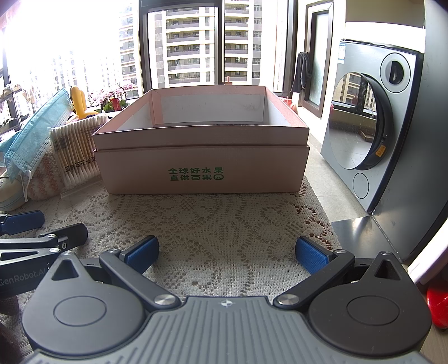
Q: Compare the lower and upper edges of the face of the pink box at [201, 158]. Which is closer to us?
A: Upper
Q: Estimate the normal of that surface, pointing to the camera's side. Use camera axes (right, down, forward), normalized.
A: (0.01, 0.56, -0.83)
